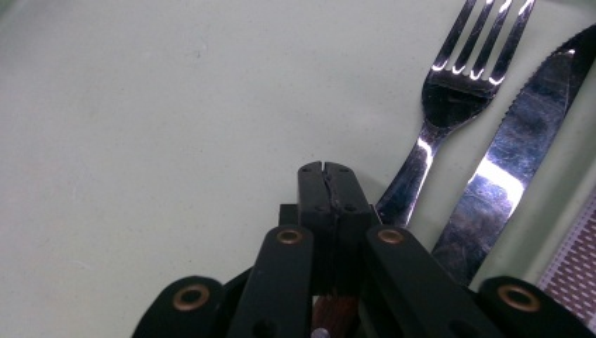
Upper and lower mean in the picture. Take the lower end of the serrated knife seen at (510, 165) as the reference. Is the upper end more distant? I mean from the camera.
yes
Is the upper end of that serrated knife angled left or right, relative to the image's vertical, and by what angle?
right by 30°
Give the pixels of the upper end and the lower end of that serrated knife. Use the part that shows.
(590, 25) and (447, 276)
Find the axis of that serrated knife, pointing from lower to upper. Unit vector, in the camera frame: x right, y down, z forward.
(0.56, -0.82, 0.14)
